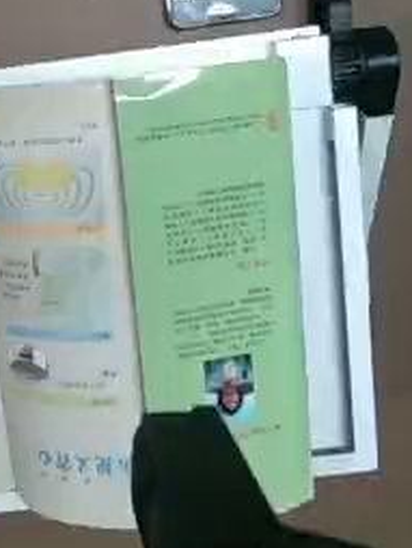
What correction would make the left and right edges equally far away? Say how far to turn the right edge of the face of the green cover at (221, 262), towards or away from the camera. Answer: Turn it 23 deg towards the camera.
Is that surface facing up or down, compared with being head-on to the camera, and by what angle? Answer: 16 deg down.
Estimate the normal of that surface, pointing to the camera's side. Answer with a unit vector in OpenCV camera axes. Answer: [0.36, 0.26, -0.90]
